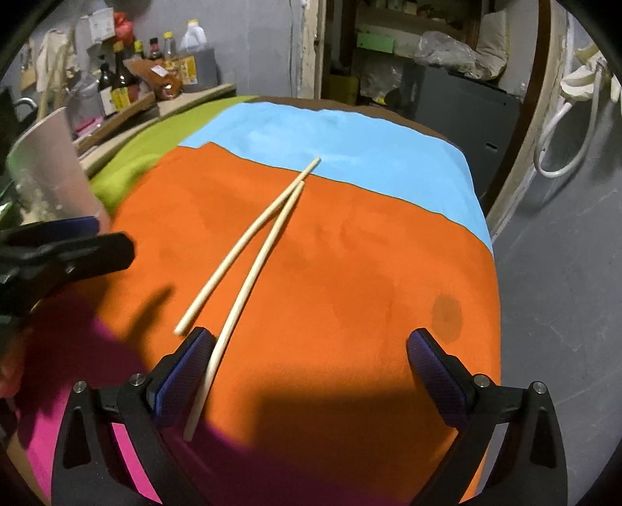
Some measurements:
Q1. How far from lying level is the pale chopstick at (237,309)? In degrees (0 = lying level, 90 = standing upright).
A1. 1 deg

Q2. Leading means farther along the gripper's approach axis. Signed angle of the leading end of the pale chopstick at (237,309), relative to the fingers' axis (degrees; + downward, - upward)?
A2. -38

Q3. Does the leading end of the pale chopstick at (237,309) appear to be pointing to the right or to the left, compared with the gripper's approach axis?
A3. right

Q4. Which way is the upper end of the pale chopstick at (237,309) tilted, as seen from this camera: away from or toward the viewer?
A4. away

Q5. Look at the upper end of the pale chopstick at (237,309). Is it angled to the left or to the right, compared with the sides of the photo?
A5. right

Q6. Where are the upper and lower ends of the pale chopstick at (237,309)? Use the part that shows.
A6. (301,180) and (184,440)

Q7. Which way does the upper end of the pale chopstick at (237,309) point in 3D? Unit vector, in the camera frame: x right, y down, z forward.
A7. (0.26, -0.75, 0.60)

